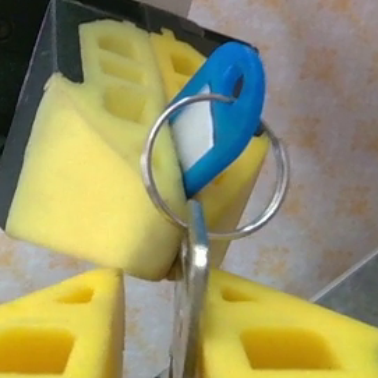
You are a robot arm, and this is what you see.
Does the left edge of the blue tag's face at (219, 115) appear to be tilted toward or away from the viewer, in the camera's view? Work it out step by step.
Normal (right, down, forward): (-0.85, -0.20, -0.48)
Result: away from the viewer
